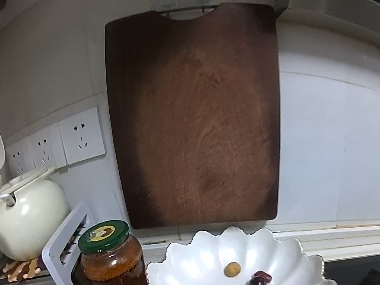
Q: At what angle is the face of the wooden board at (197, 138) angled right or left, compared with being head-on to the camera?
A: left by 3 degrees
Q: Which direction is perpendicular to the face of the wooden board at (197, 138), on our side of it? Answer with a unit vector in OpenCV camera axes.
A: (-0.08, 0.12, -0.99)
